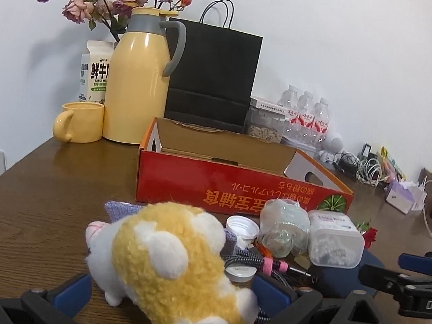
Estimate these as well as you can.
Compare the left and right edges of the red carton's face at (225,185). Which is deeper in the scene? Right.
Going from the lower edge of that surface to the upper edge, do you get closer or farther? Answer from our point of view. Closer.
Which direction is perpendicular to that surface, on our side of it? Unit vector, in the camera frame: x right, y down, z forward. [0.14, 0.38, -0.91]
